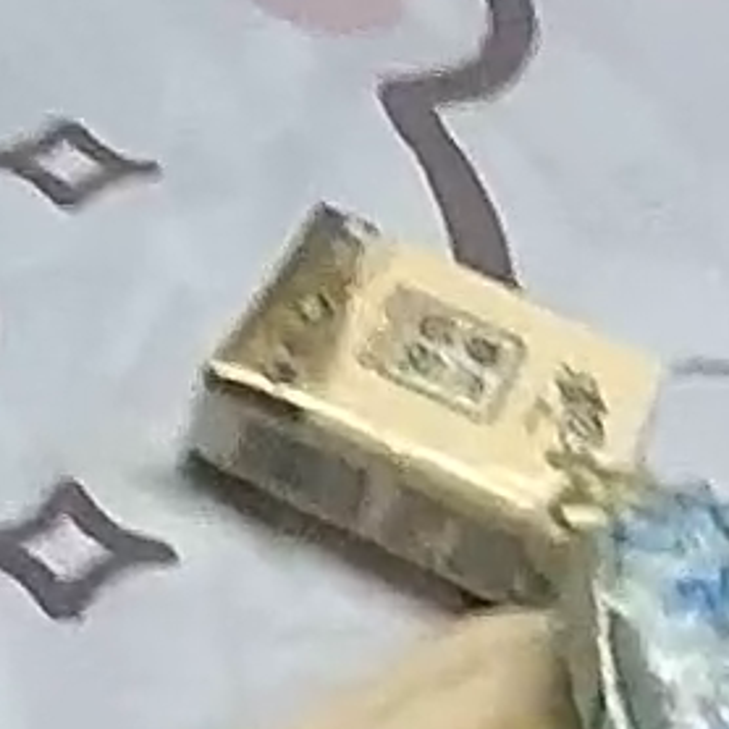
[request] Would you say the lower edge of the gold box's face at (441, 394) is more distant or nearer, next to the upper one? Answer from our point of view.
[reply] nearer
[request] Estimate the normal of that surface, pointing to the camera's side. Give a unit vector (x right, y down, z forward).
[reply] (0.21, -0.67, -0.71)
